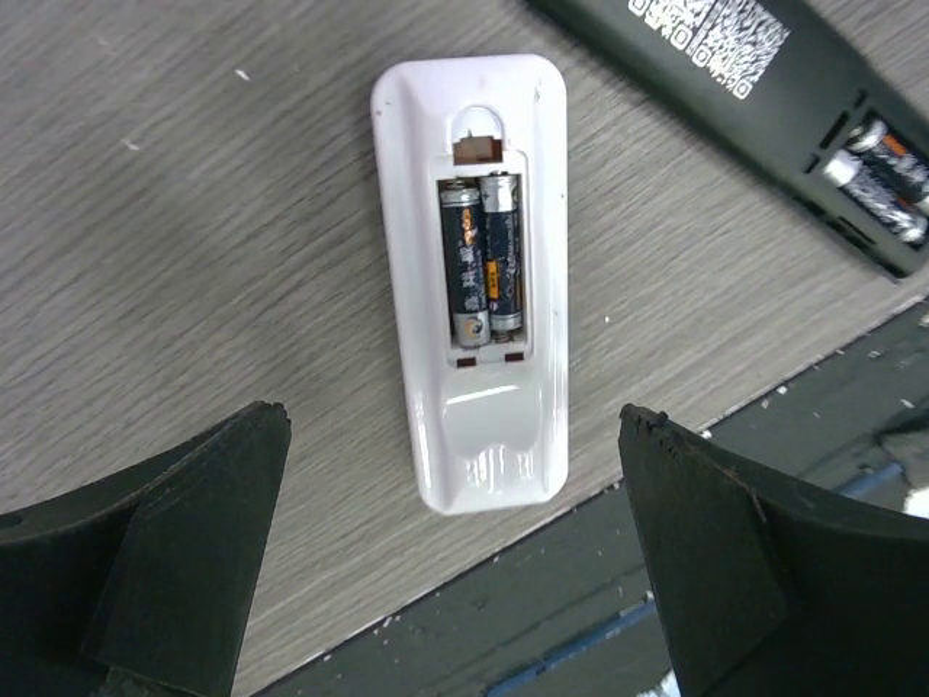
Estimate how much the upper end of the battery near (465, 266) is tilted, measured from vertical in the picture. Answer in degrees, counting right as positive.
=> -5
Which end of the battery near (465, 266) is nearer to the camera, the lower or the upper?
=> upper
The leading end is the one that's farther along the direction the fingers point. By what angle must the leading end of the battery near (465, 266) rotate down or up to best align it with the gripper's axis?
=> turn it down by 61°
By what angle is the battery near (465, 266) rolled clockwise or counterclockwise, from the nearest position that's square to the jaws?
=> counterclockwise by 6°
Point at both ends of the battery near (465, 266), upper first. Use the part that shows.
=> (457, 181) and (472, 348)
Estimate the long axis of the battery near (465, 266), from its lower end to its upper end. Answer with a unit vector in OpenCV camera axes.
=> (-0.09, -0.93, -0.36)
